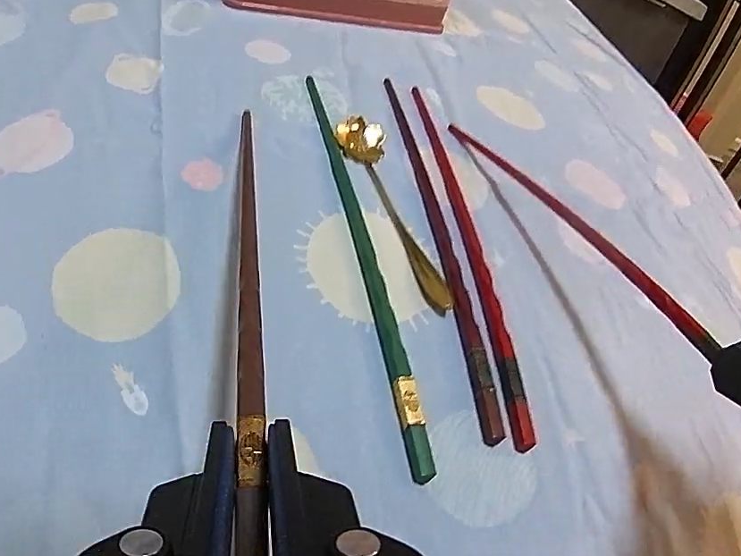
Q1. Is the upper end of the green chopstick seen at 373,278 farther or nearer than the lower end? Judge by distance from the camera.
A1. Farther.

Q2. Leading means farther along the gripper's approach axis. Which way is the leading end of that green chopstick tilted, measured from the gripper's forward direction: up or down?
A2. Up.

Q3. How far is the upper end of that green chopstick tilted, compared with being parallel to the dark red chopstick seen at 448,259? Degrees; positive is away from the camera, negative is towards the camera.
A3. -2

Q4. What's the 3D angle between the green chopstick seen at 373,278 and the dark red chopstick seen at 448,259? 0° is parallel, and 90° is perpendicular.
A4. 5°.

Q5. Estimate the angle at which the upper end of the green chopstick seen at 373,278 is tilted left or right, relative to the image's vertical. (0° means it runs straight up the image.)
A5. Left by 16°.

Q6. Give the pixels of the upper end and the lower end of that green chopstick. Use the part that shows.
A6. 307,77 and 426,483

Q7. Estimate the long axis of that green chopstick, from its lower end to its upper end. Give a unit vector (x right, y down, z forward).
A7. (-0.23, -0.78, 0.58)

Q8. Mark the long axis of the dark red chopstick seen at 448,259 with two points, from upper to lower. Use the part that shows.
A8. 385,79 and 496,444

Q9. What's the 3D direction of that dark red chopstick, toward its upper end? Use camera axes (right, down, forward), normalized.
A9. (-0.15, -0.79, 0.60)

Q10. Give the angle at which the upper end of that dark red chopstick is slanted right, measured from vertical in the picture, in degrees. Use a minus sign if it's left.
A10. -17

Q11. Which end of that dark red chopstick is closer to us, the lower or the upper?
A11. Lower.

